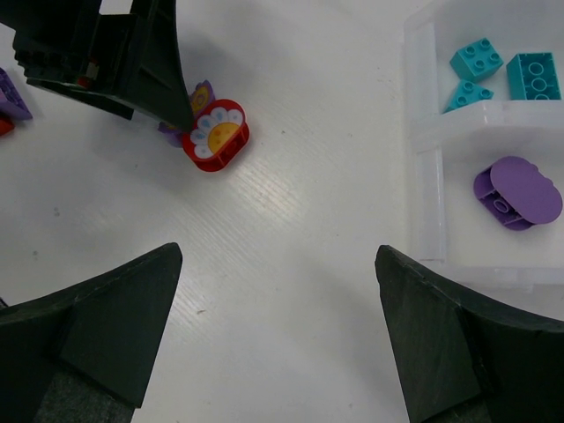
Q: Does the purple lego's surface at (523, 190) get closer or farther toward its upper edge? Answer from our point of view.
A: Farther
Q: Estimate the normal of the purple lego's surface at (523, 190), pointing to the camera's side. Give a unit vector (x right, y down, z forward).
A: (-0.10, -0.25, -0.96)
